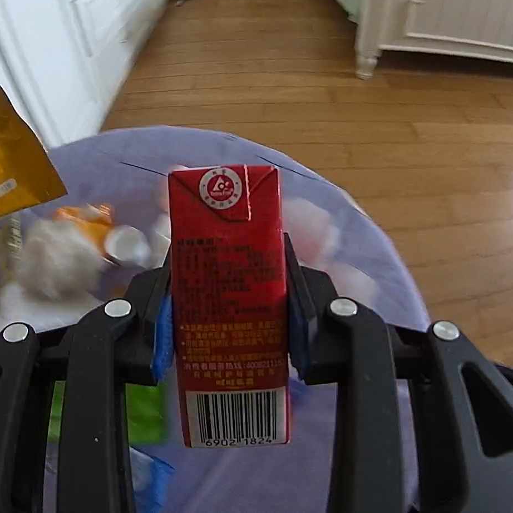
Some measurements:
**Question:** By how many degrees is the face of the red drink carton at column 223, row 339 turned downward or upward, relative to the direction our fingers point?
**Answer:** 27° upward

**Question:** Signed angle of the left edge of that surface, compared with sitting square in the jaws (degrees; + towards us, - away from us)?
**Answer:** -3

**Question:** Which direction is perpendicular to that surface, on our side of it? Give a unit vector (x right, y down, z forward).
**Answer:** x=0.03, y=0.06, z=-1.00

